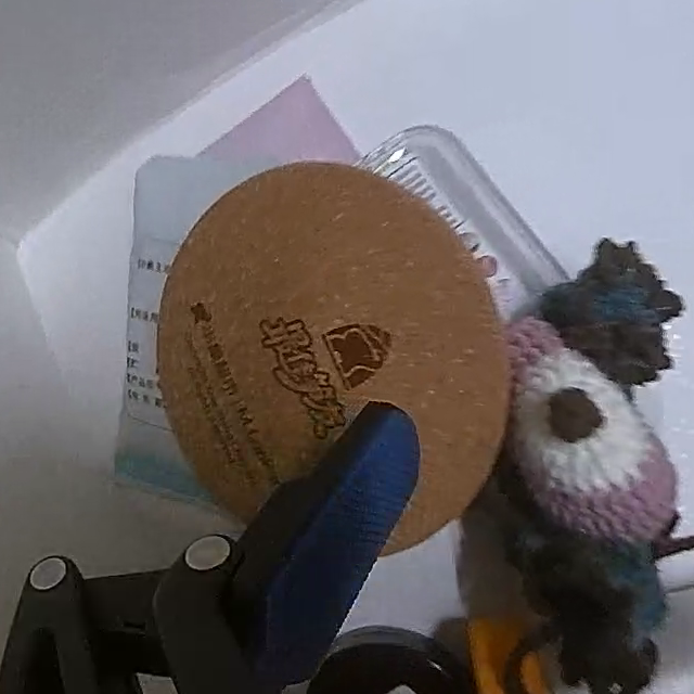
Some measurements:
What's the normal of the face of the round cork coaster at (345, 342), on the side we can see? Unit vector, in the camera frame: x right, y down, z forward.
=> (-0.32, 0.06, -0.95)
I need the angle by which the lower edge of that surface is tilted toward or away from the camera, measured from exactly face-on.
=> Away from the camera by 3 deg.
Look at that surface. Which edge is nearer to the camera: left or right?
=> The right edge.
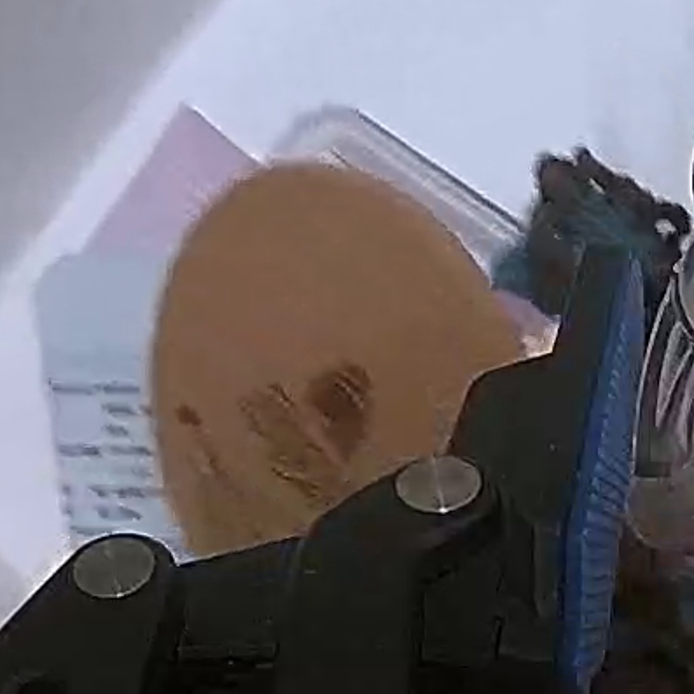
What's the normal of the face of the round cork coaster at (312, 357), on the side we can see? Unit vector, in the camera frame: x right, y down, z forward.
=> (-0.66, 0.03, -0.75)
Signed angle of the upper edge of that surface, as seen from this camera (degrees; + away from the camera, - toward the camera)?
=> -2
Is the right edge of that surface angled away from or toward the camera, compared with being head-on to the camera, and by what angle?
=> Toward the camera by 43 deg.
